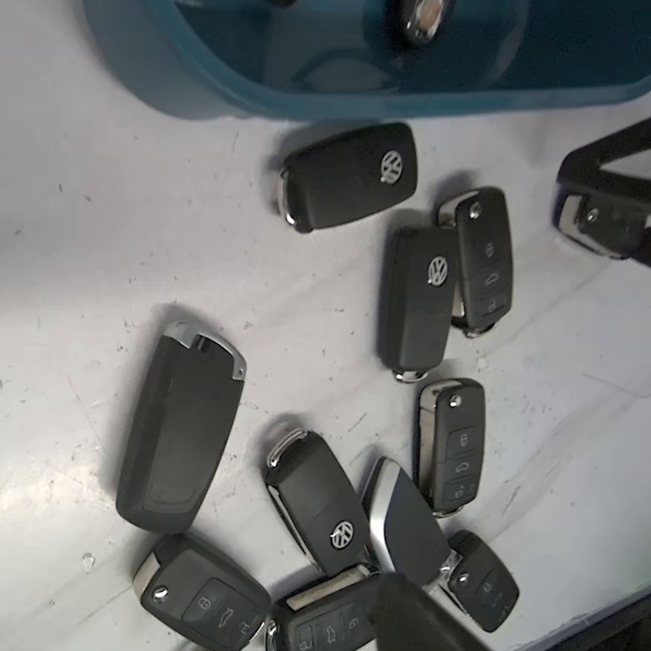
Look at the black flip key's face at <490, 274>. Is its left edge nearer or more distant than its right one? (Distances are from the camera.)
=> nearer
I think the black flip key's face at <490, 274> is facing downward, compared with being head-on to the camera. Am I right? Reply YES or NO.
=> YES
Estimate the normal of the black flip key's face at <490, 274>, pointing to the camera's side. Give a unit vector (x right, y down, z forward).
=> [0.61, 0.24, -0.75]
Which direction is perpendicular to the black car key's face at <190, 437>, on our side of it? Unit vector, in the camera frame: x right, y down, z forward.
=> [0.68, 0.14, -0.71]
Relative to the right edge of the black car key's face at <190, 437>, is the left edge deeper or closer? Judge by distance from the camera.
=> closer
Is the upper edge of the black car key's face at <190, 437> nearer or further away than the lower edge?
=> nearer
